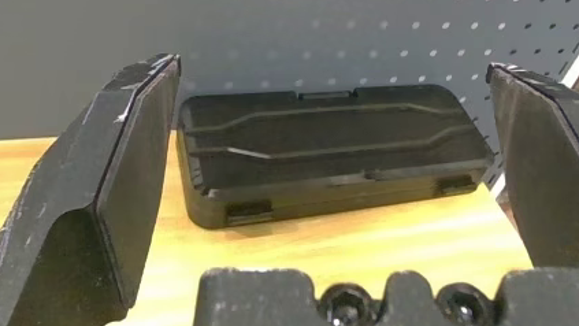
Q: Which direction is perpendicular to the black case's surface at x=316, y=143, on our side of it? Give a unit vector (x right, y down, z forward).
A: x=0.24, y=-0.60, z=-0.76
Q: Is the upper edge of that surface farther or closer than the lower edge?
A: Farther.
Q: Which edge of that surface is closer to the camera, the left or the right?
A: Left.
